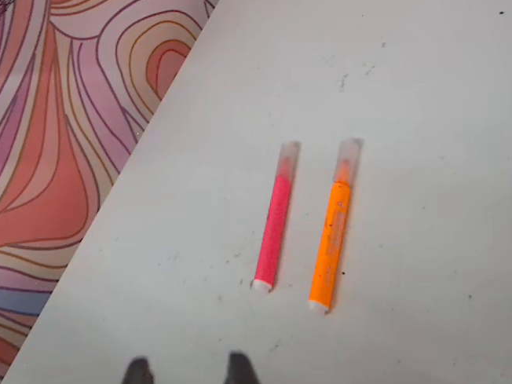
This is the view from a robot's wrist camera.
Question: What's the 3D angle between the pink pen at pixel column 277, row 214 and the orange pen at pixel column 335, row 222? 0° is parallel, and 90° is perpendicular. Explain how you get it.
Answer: Ends: lower column 263, row 291; upper column 291, row 140
Axis, upper to lower (right, down, forward): x=-0.21, y=0.85, z=-0.49
Other ends: upper column 352, row 137; lower column 318, row 311
Other axis, lower to upper: x=0.28, y=-0.84, z=0.46
Result: 4 deg

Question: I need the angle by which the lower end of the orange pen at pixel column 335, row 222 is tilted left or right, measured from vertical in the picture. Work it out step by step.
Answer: Ends: lower column 318, row 311; upper column 352, row 137
Result: Left by 11 deg

